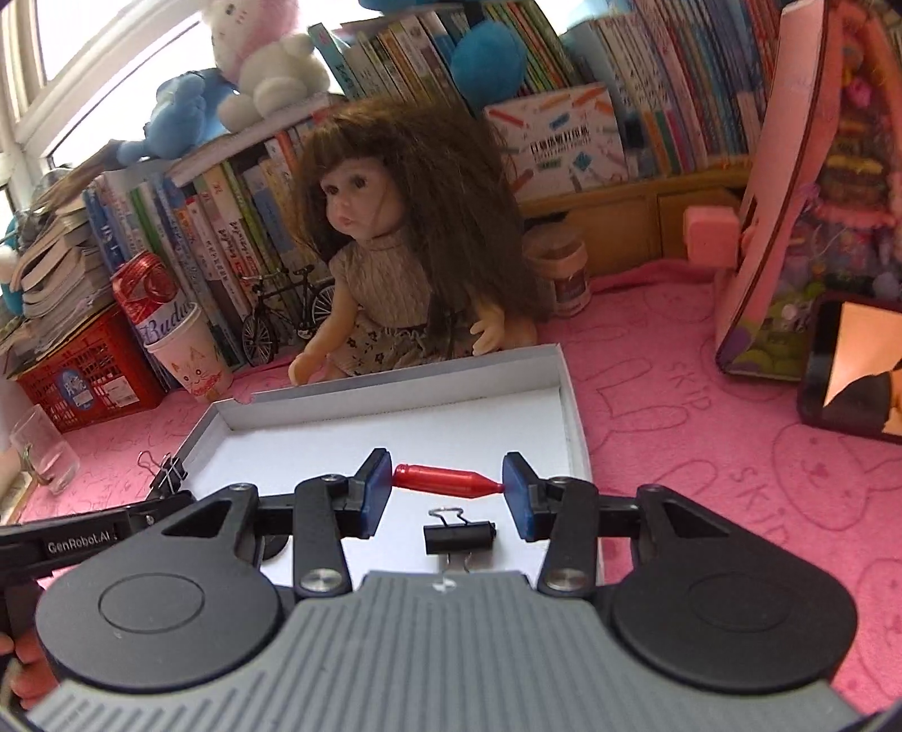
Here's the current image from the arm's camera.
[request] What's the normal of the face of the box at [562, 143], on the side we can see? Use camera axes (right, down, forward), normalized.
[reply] (-0.03, 0.52, -0.85)
